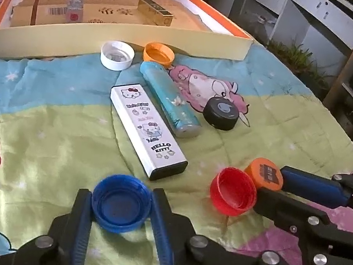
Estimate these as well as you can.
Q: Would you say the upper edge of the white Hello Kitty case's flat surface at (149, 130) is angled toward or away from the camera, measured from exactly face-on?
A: Away.
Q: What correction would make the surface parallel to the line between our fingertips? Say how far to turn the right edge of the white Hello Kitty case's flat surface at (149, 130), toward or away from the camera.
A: Turn it 7° toward the camera.
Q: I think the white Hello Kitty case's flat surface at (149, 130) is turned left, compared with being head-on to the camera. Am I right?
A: No.
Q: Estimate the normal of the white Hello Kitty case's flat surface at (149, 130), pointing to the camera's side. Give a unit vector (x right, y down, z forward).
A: x=0.29, y=-0.66, z=-0.69
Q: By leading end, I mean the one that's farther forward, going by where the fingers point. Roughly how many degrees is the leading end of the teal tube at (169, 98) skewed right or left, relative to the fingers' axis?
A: 18° left.
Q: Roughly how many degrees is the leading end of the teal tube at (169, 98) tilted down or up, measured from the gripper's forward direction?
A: 35° up.
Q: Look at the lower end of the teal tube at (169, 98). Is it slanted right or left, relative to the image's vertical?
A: Right.
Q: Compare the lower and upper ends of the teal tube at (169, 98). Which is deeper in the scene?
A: Upper.
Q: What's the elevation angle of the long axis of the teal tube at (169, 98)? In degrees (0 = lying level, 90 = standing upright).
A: 0°.
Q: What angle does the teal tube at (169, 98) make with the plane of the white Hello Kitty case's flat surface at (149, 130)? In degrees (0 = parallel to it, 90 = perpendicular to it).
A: 0°.
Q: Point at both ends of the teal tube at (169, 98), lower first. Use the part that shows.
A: (191, 138) and (146, 60)
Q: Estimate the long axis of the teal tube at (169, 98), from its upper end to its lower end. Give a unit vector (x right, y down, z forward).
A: x=0.39, y=0.75, z=-0.54
